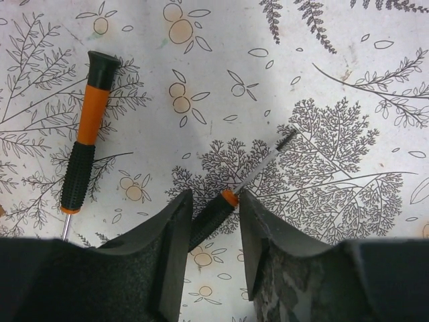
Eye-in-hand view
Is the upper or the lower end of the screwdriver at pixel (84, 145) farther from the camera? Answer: lower
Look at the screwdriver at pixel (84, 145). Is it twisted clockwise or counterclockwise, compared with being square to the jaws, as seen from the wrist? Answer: clockwise
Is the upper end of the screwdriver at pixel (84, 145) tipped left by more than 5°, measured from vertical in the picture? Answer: no
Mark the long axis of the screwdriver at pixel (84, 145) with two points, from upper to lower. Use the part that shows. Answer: (106, 54) and (63, 239)
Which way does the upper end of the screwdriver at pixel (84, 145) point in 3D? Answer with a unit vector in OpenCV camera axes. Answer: (0.35, -0.90, -0.27)
